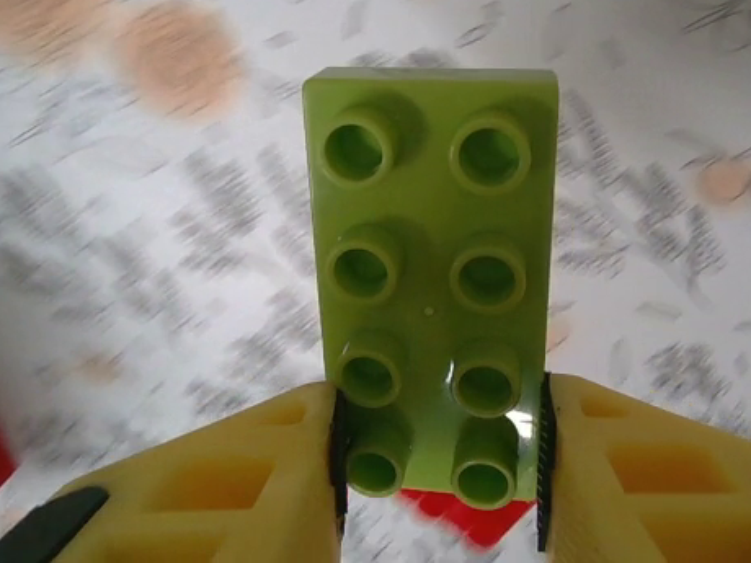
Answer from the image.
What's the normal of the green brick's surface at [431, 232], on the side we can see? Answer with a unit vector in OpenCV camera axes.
(-0.17, 0.46, -0.87)
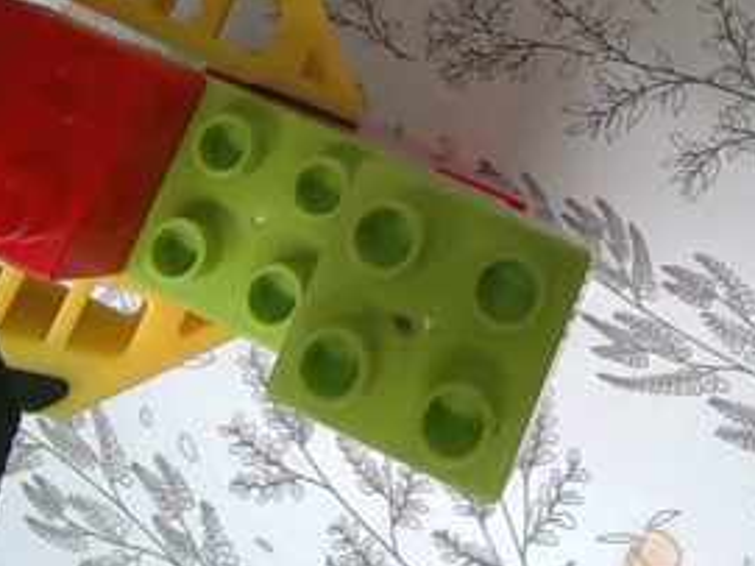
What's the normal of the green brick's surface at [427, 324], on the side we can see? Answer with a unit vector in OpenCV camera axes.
(-0.16, 0.08, -0.98)
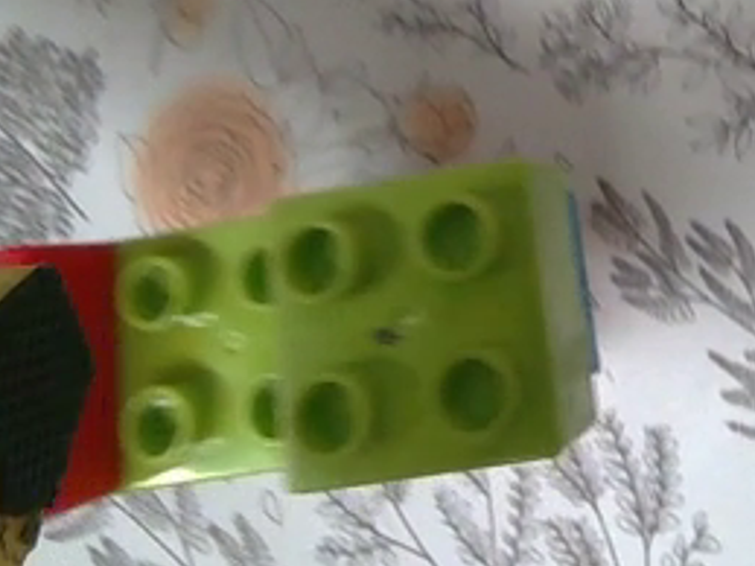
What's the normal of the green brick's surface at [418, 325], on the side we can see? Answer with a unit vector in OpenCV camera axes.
(-0.28, -0.07, -0.96)
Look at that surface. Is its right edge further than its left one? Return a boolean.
false
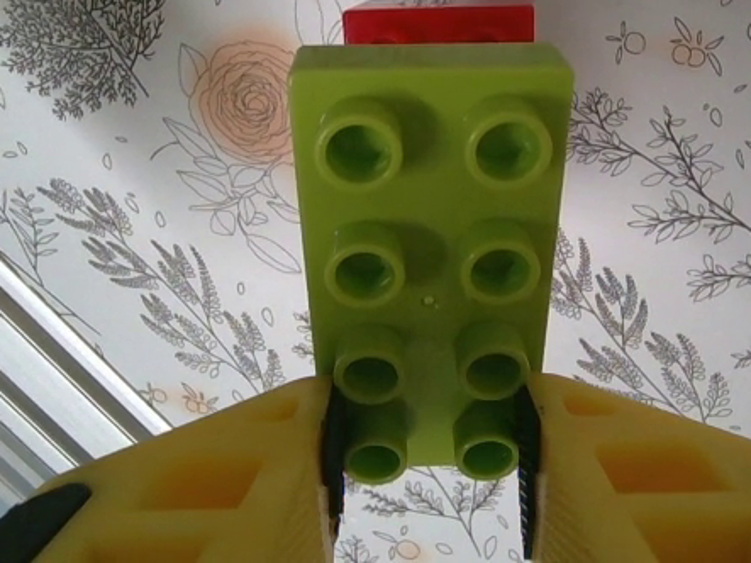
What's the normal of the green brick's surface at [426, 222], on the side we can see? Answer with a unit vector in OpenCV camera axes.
(-0.06, 0.57, -0.82)
